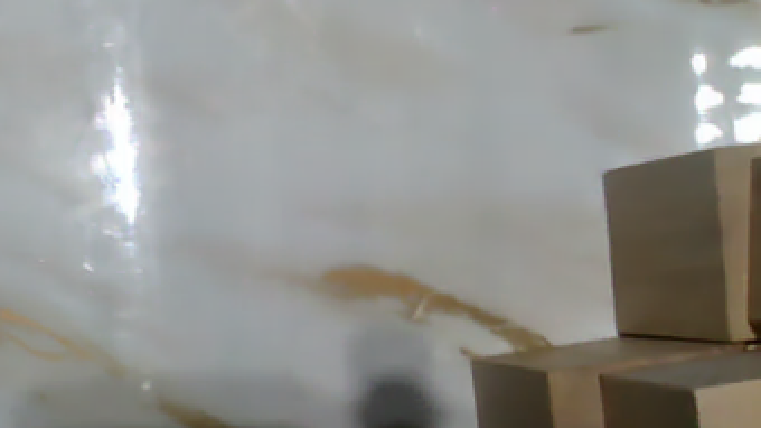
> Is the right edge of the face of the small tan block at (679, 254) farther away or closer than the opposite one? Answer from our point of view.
closer
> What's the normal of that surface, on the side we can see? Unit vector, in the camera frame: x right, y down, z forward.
[-0.94, 0.10, -0.32]
